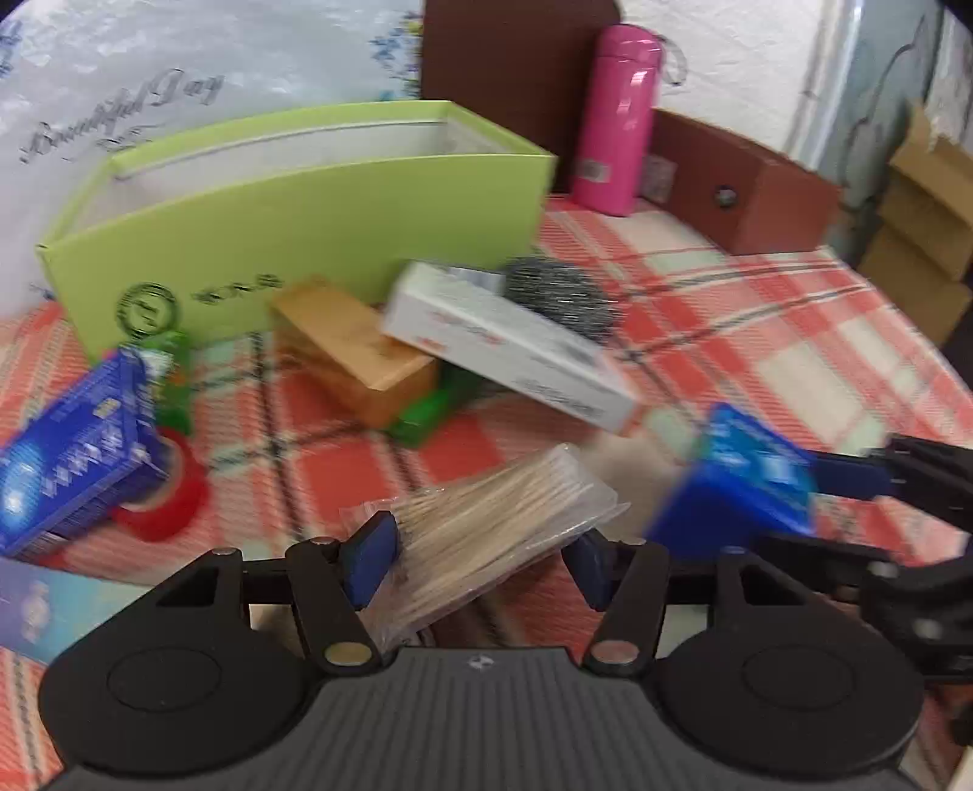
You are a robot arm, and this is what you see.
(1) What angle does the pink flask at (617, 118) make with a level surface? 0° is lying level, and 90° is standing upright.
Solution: 75 degrees
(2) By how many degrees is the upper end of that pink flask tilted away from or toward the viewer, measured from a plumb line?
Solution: away by 14 degrees
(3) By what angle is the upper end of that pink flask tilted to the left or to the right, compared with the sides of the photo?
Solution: right by 11 degrees
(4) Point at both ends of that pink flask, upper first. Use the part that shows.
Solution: (635, 25) and (597, 211)
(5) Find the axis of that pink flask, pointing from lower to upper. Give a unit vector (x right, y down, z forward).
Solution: x=0.15, y=-0.83, z=-0.54
